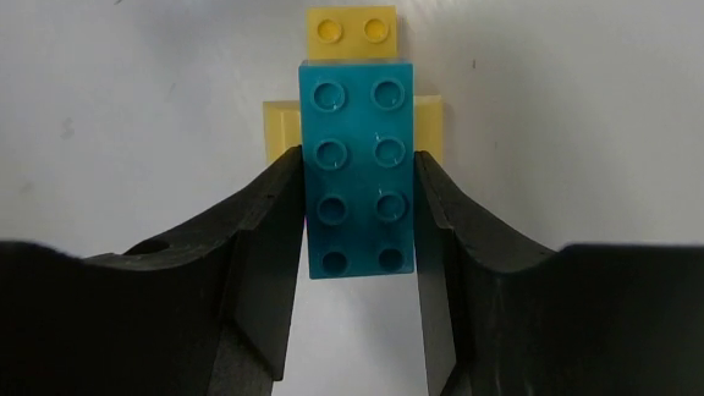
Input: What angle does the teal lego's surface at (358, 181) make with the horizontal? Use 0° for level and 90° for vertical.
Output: 11°
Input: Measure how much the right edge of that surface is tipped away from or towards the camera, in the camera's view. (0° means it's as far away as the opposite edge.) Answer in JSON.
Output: {"direction": "away", "degrees": 1}
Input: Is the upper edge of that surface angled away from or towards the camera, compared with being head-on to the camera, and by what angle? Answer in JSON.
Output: {"direction": "towards", "degrees": 15}
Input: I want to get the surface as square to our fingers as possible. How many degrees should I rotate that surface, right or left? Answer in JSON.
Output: {"turn": "left", "degrees": 5}
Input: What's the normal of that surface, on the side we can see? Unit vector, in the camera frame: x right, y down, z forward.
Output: [0.00, 0.29, -0.96]
